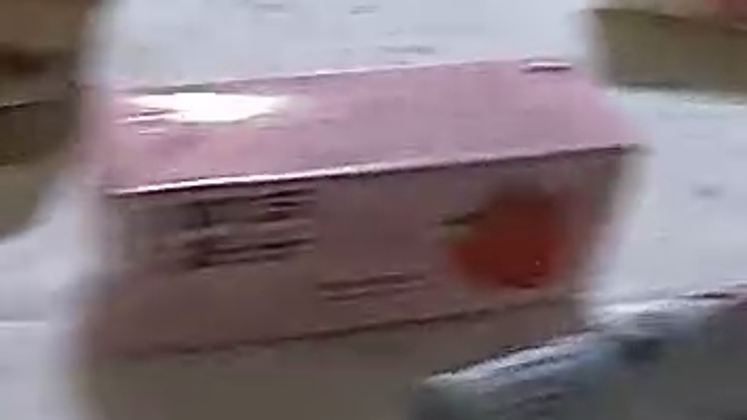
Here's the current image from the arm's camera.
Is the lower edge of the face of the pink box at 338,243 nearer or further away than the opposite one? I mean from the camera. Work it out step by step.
Normal (right, down, forward): (0.29, 0.60, -0.75)
Result: Further away.
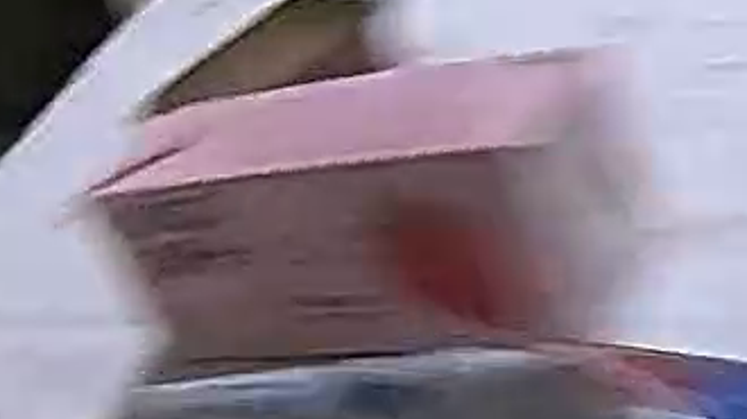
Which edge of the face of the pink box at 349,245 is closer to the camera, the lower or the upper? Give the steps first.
Normal (right, down, forward): (-0.49, 0.54, -0.68)
Result: The upper edge.
